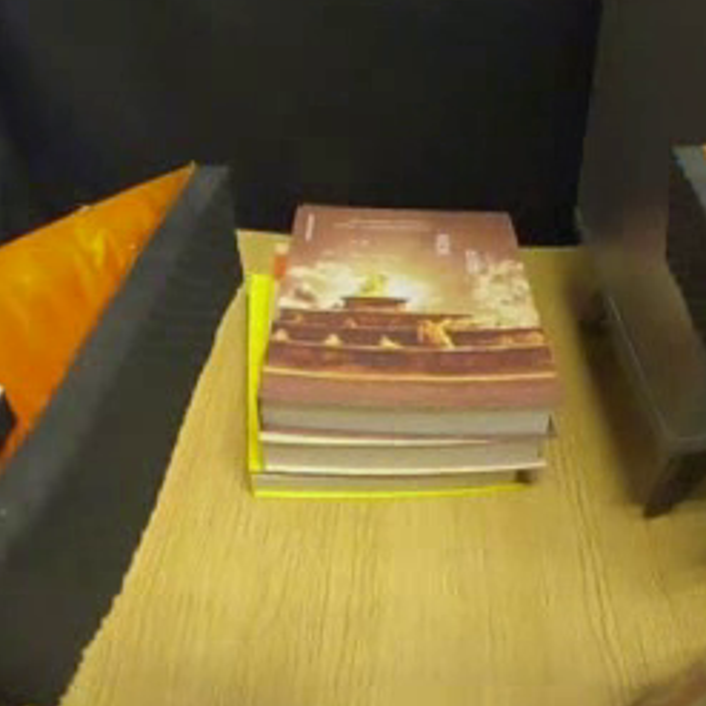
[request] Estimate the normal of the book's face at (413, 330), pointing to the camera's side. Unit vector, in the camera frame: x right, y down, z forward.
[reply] [0.06, -0.75, -0.66]
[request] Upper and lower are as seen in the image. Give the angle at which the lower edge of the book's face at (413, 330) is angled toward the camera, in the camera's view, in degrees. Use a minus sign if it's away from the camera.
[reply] 51
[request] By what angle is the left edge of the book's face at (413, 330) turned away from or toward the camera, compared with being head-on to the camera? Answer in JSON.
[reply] {"direction": "toward", "degrees": 7}
